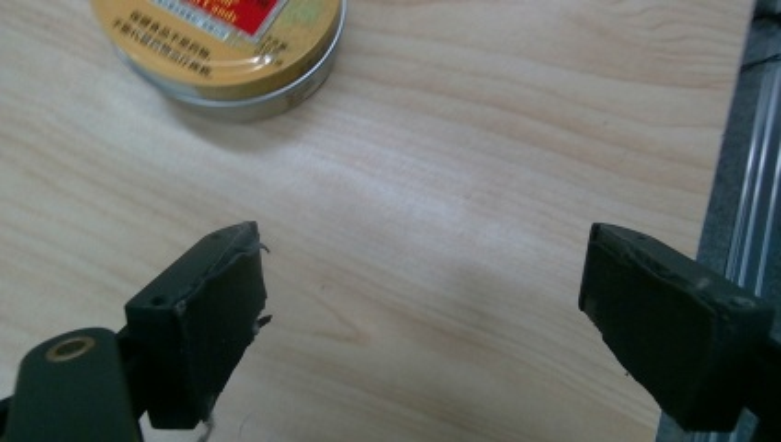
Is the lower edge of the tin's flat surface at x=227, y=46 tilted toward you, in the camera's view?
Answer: Yes.
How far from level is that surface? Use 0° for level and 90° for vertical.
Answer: 0 degrees.
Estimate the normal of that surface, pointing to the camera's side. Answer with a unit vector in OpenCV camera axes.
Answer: (0.11, -0.18, -0.98)
